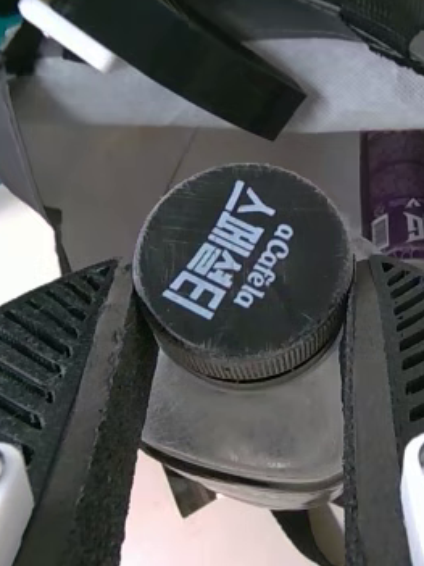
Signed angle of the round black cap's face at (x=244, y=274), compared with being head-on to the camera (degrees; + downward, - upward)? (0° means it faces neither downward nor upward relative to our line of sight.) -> -21
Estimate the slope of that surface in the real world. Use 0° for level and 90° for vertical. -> 17°.
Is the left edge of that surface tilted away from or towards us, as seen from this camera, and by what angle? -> Away from us by 6°.
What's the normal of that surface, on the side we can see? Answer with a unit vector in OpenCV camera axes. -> x=-0.14, y=-0.35, z=-0.93
